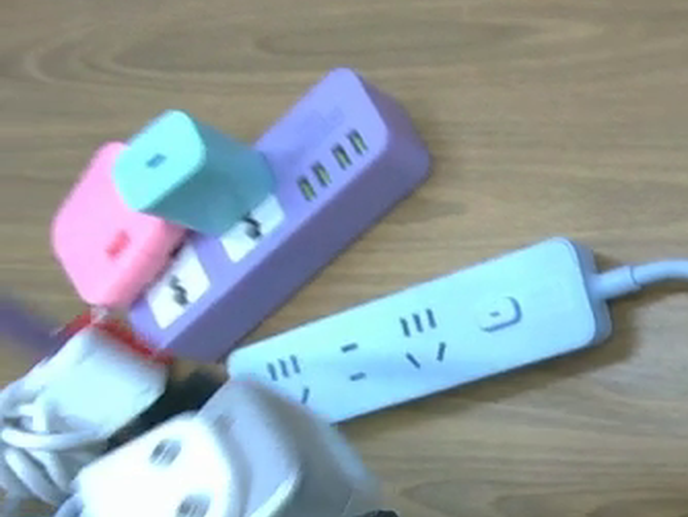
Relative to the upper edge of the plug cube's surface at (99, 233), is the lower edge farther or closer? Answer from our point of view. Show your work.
Normal (right, down, forward): [-0.63, -0.22, -0.75]
Result: Closer.
